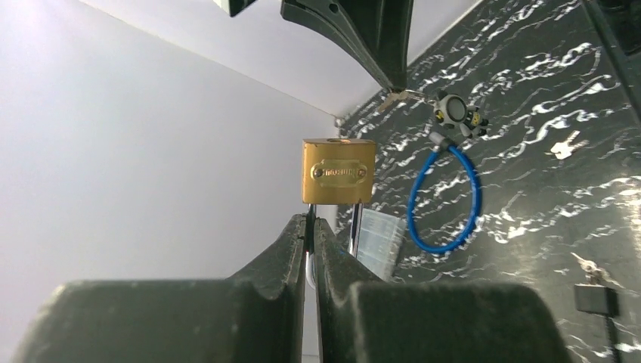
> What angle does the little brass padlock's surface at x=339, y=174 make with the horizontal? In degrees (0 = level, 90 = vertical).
75°
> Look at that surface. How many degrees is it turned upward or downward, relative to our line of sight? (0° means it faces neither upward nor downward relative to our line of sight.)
Downward by 14°
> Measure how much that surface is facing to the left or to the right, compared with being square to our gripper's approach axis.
To the right by 7°
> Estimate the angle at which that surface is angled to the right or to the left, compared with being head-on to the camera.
To the right by 10°
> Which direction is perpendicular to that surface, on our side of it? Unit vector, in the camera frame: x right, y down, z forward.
x=0.11, y=0.26, z=-0.96
